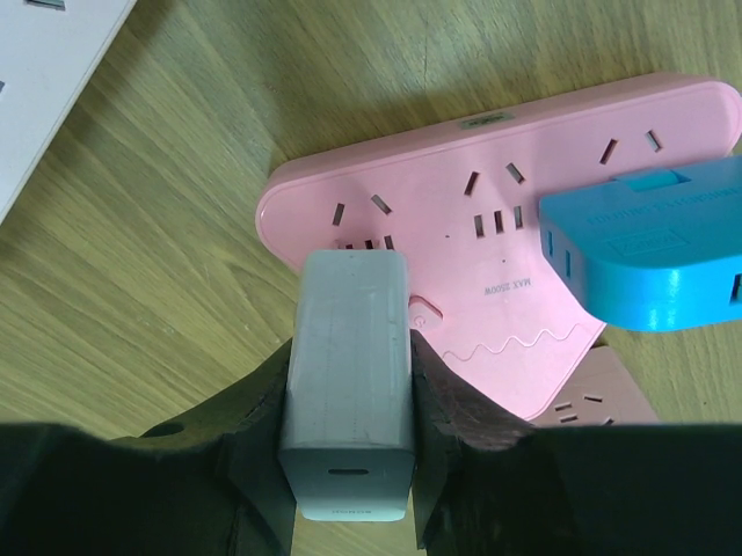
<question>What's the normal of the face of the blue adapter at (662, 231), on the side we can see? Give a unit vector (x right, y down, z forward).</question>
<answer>x=-0.22, y=-0.84, z=-0.50</answer>
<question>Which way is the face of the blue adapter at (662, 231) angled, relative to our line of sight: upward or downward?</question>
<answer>Up</answer>
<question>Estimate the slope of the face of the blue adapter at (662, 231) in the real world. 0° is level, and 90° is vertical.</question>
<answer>82°</answer>
